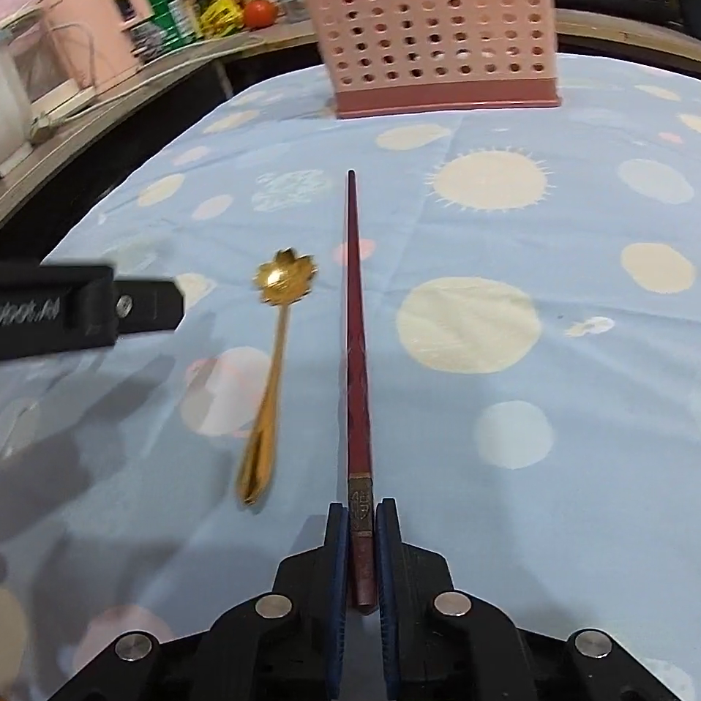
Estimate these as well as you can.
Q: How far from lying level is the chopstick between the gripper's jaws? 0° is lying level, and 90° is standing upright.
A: 2°.
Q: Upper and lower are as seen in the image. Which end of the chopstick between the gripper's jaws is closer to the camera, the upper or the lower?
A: Lower.
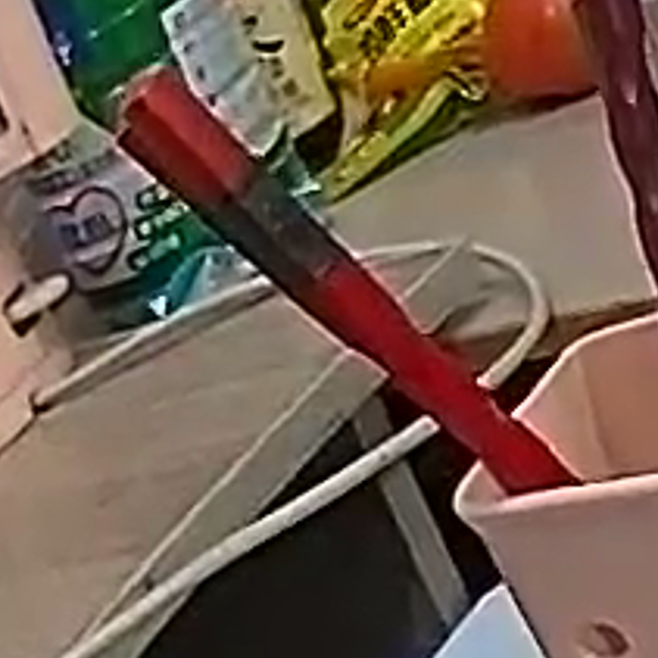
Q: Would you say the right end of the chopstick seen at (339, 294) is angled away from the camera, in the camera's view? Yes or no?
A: Yes.
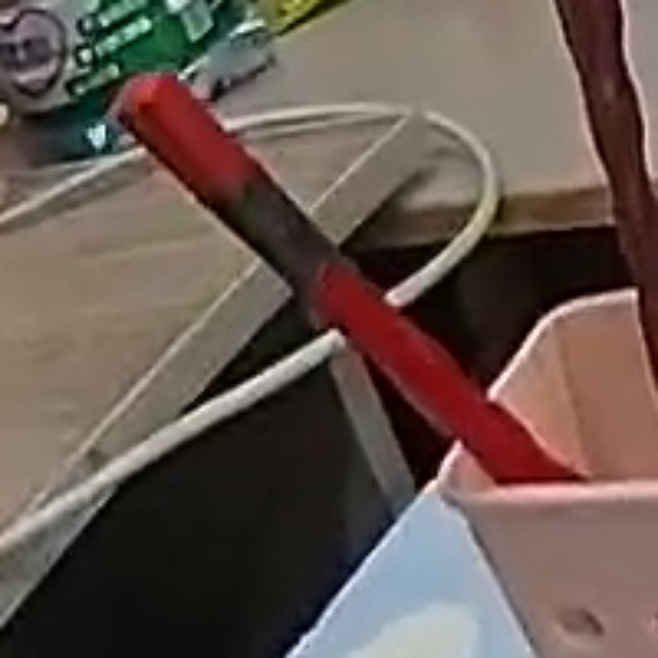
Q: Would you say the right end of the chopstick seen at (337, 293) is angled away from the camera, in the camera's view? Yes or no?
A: Yes.
